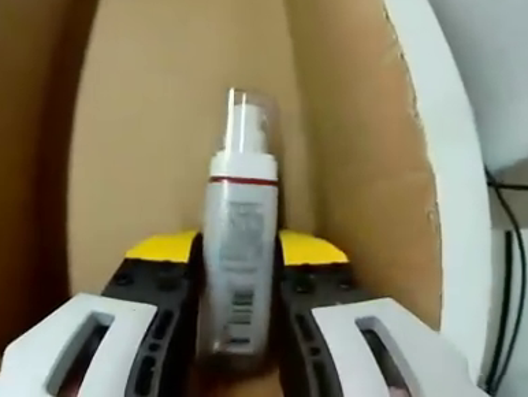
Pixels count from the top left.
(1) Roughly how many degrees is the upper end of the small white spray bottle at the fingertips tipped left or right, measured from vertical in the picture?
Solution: 3° right
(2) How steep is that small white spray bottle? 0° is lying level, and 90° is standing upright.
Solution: 5°
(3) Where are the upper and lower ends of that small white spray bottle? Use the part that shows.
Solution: (248, 90) and (231, 371)
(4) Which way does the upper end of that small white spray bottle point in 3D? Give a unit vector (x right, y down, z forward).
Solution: [0.03, -0.98, 0.17]
